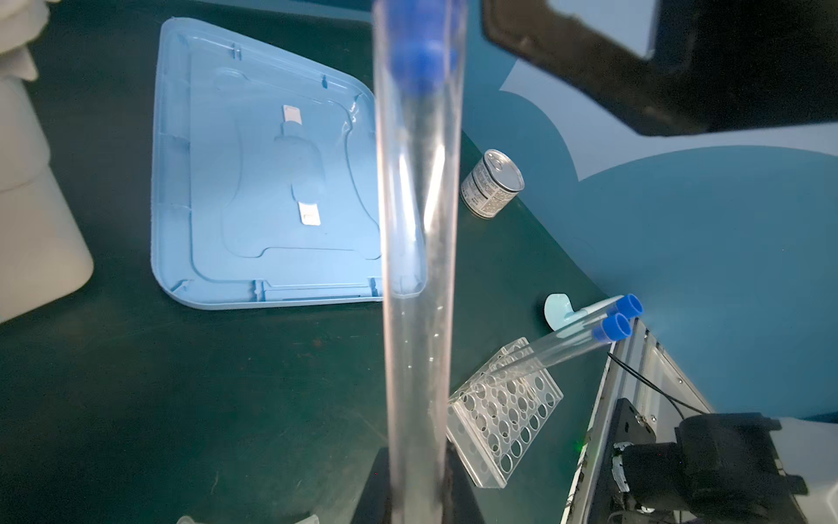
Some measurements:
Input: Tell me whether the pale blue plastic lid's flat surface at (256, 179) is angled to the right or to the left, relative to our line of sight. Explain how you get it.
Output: Normal (right, down, forward): (0.50, -0.50, -0.71)
Result: Right
